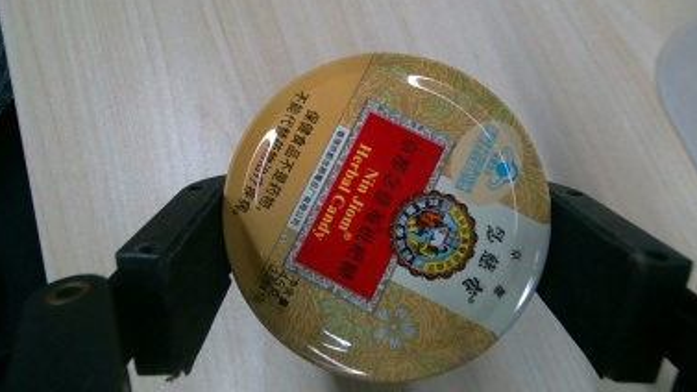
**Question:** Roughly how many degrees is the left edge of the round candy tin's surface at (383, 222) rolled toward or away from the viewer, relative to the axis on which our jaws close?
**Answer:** 3° away.

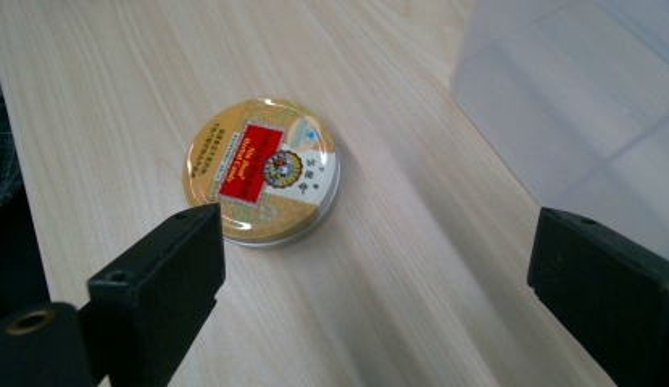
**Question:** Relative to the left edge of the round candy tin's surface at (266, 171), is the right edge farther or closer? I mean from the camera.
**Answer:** Closer.

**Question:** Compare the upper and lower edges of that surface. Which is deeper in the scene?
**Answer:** Upper.

